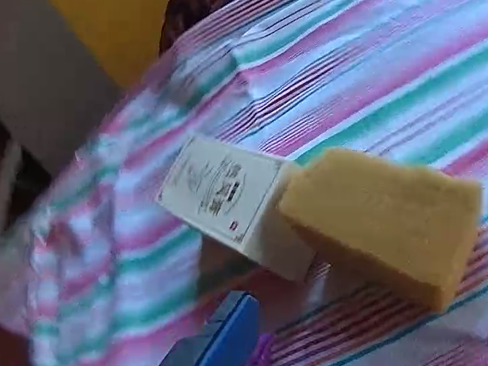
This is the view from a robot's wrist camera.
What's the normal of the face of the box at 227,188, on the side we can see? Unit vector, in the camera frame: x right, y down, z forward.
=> (-0.63, -0.45, -0.63)
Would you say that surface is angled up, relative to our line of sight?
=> Yes.
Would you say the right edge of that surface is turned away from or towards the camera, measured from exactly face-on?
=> Towards the camera.
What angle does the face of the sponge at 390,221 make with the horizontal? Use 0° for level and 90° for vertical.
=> 11 degrees.
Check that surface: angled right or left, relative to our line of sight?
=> Left.
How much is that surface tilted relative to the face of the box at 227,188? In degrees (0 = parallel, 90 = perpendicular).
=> 10 degrees.
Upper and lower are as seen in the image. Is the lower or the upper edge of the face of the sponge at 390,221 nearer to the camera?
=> The lower edge.
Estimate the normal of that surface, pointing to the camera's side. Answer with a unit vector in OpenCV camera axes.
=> (-0.51, -0.41, -0.76)
